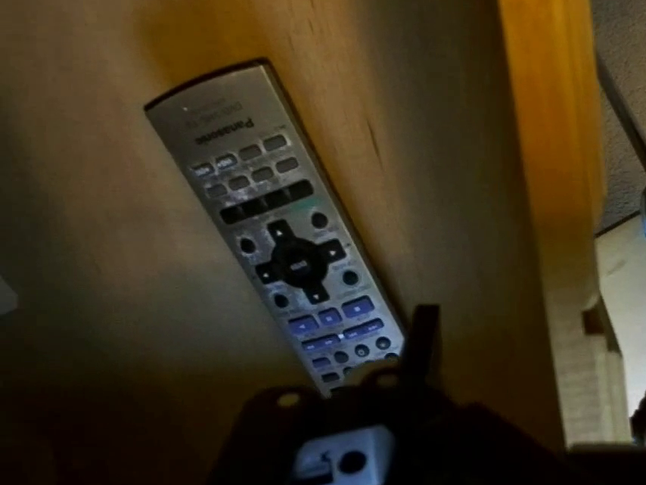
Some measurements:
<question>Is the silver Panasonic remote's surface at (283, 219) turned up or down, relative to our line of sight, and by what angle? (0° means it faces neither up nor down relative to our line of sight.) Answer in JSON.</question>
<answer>{"direction": "down", "degrees": 22}</answer>
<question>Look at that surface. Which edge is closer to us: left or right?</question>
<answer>The right edge.</answer>
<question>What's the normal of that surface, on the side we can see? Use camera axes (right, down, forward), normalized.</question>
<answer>(-0.26, 0.40, -0.88)</answer>
